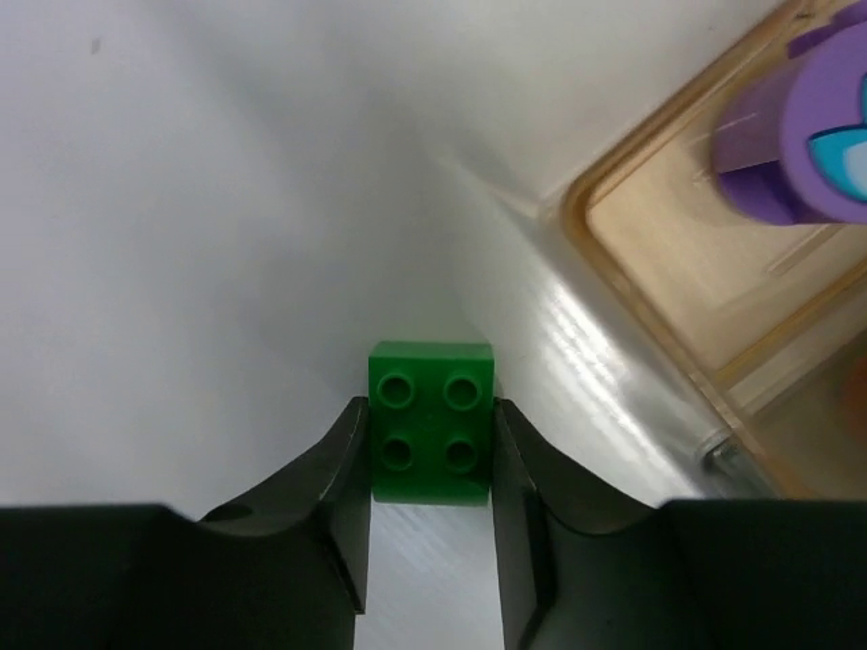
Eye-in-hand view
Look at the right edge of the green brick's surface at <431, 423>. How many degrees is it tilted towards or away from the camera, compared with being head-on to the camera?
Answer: 3 degrees towards.
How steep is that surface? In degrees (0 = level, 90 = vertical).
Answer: 4 degrees.
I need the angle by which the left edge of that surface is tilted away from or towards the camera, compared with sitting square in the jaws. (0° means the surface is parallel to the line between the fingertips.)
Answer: 2 degrees away.
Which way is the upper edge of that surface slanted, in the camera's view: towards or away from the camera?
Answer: Towards.
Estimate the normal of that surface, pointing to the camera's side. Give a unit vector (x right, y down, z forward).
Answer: [-0.05, 0.10, -0.99]
